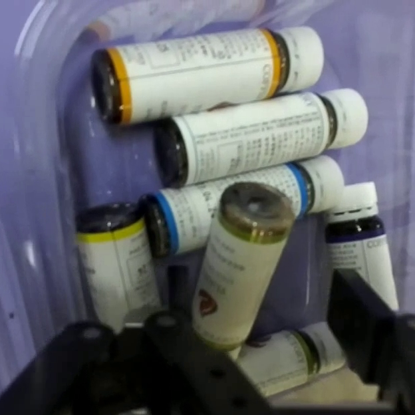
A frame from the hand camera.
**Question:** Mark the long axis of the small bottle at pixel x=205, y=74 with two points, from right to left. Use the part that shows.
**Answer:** x=323, y=55 and x=93, y=91

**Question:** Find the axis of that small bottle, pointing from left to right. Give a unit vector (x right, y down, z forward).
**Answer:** [0.90, -0.22, 0.37]

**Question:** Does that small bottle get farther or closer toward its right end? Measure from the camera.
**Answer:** Farther

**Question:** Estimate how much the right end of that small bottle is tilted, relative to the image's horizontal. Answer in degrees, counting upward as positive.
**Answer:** 9

